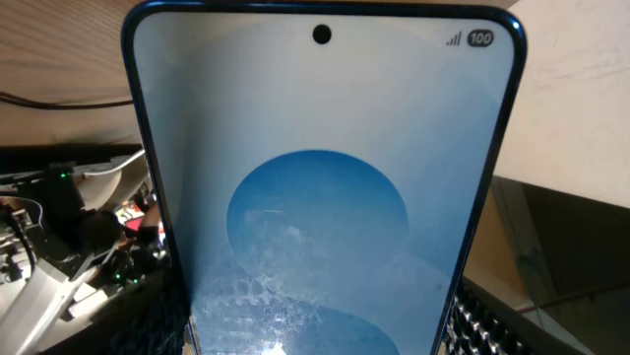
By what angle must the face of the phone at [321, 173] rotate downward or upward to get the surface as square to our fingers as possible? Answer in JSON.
{"turn": "down", "degrees": 1}

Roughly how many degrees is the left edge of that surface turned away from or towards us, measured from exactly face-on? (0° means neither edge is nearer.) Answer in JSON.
{"direction": "away", "degrees": 2}

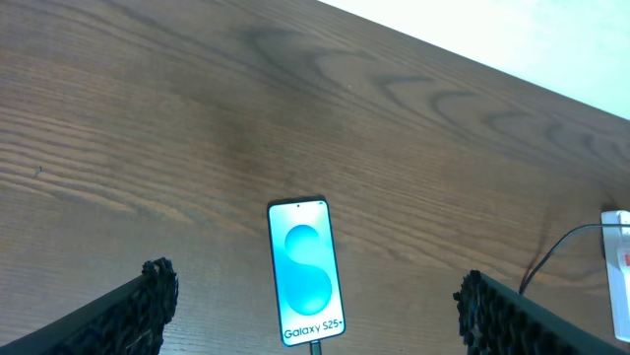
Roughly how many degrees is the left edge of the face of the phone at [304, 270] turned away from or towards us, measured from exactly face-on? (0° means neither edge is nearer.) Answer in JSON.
{"direction": "towards", "degrees": 13}

